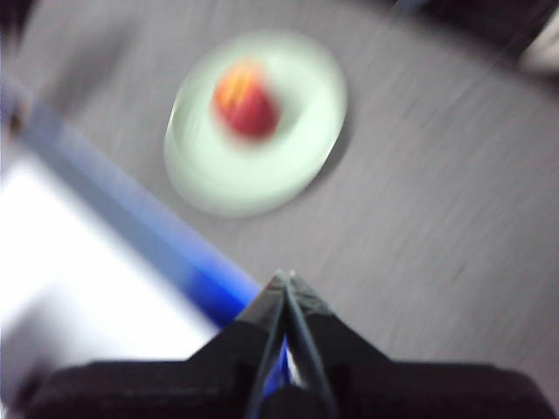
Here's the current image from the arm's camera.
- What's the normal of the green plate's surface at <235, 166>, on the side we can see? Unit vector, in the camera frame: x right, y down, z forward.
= [-0.20, -0.39, -0.90]
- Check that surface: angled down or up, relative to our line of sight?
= Up
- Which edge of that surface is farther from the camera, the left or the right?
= The left edge
